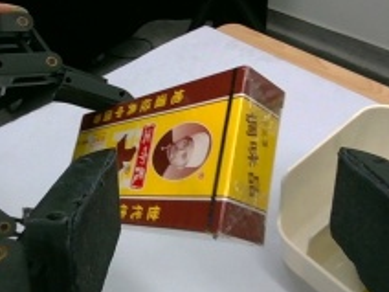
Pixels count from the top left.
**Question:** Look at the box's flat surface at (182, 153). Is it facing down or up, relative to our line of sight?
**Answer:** up

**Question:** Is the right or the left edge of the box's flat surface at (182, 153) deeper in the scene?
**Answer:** the left edge

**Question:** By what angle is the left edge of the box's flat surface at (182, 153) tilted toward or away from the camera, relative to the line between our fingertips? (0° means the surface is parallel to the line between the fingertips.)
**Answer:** away from the camera by 46 deg

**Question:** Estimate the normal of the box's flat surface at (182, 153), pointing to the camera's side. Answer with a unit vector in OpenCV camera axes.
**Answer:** [-0.71, -0.30, -0.63]

